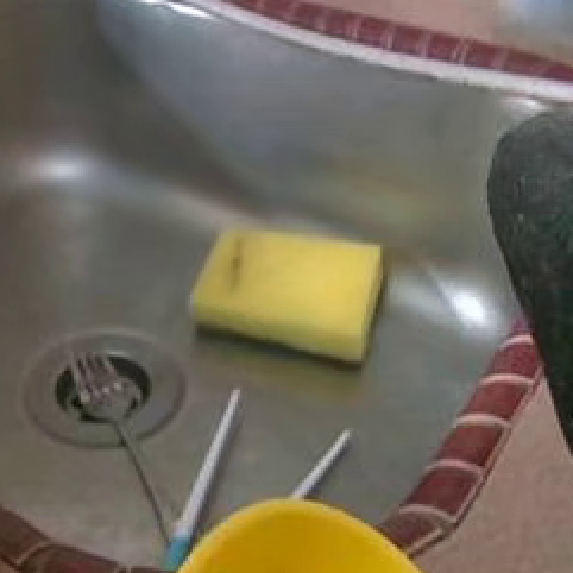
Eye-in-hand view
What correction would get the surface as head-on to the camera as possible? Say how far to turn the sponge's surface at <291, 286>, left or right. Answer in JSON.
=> {"turn": "right", "degrees": 5}
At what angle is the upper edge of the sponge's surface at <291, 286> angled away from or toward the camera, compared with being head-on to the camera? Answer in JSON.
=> {"direction": "away", "degrees": 40}
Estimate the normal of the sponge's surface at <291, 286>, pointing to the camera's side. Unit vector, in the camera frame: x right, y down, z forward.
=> x=-0.07, y=-0.64, z=-0.76
